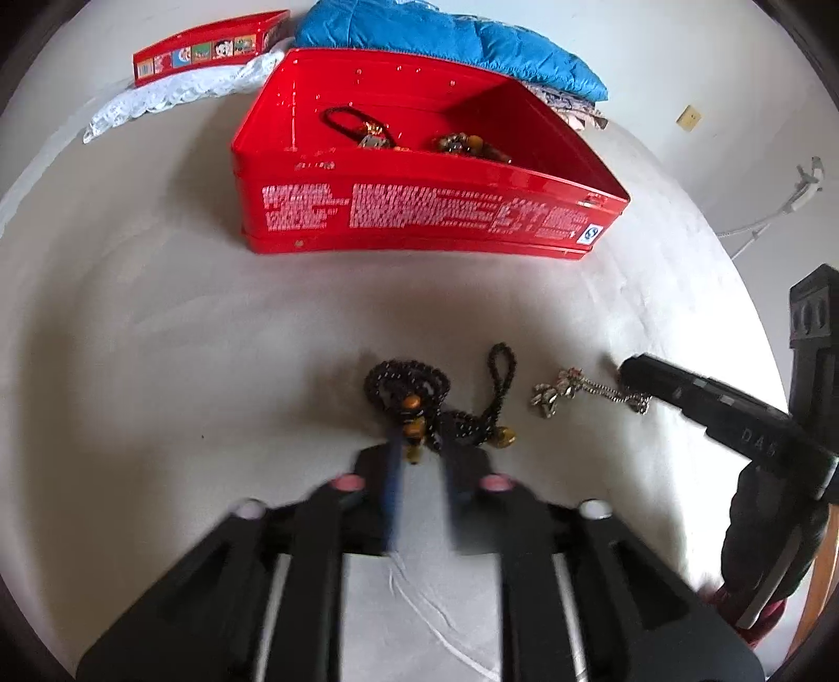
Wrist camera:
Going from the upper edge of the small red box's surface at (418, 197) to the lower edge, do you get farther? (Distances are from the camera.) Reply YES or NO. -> YES
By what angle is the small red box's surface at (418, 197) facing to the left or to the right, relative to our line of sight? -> 14° to the right.
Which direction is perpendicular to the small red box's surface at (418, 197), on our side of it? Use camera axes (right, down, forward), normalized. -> (0.19, 0.88, -0.43)
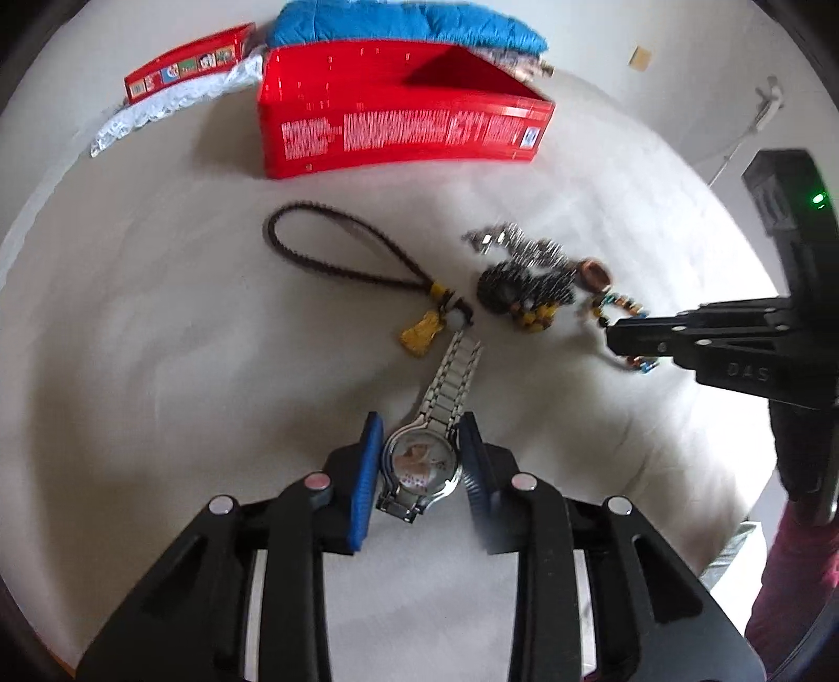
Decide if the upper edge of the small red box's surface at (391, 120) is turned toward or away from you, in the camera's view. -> Toward me.
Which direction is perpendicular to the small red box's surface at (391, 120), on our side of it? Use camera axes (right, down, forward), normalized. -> (0.32, 0.86, -0.40)
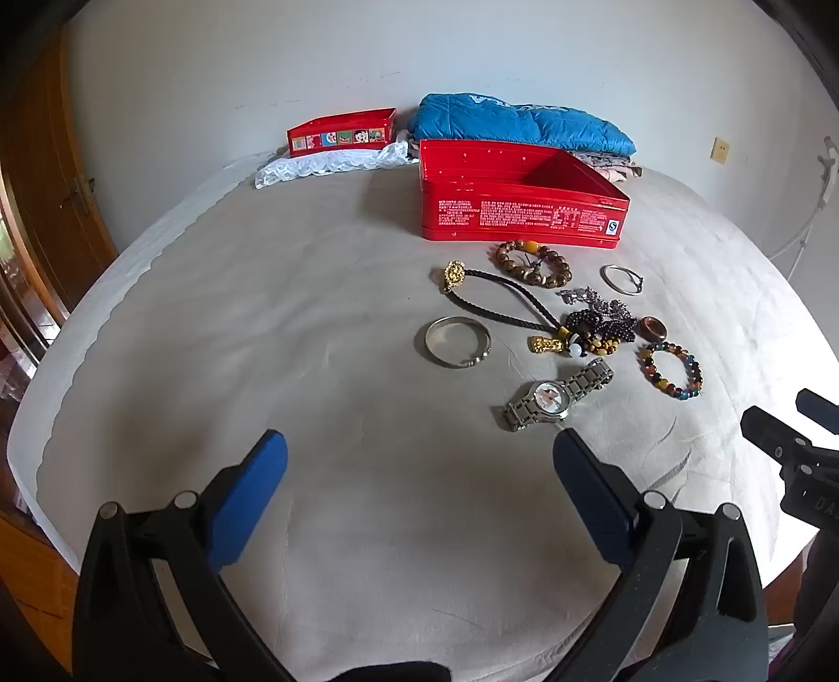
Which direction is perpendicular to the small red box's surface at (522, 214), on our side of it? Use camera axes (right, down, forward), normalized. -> (0.01, 0.72, -0.69)
